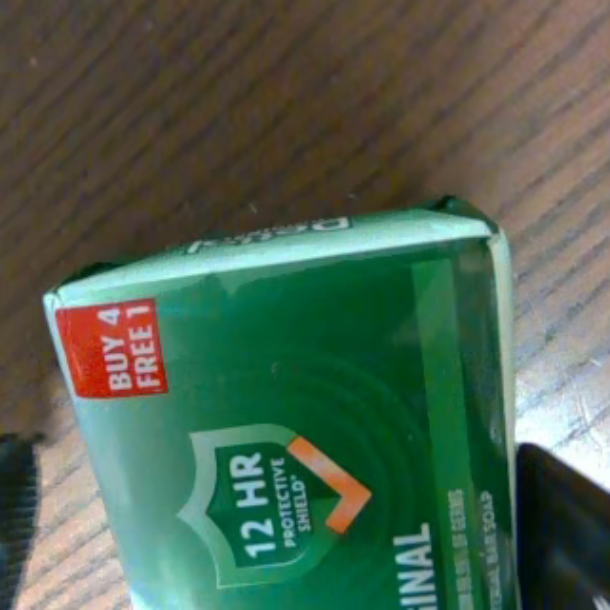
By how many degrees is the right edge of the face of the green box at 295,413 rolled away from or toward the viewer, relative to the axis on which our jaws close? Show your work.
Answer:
Normal (right, down, forward): (0.01, 0.28, -0.96)
Line between the fingertips: (1.00, 0.00, 0.06)
Result: Toward by 3°
